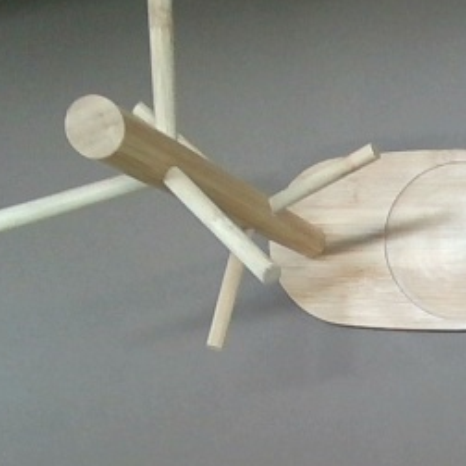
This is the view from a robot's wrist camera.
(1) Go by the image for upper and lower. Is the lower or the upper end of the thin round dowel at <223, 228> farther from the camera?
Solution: The upper end.
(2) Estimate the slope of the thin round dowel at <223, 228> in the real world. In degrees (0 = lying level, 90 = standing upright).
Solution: 18°.
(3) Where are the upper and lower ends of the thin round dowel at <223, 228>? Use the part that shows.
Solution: <168, 171> and <275, 280>
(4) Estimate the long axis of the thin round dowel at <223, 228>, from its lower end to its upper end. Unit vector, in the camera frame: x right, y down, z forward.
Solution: x=-0.53, y=-0.55, z=0.65
